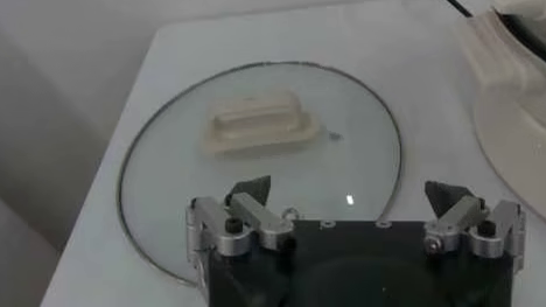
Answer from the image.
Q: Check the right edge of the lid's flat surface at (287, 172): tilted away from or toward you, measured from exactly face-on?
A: toward me
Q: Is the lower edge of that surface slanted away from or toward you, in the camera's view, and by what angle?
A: toward me by 36°
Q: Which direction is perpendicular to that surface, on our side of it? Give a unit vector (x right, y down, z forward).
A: [-0.15, -0.63, -0.77]
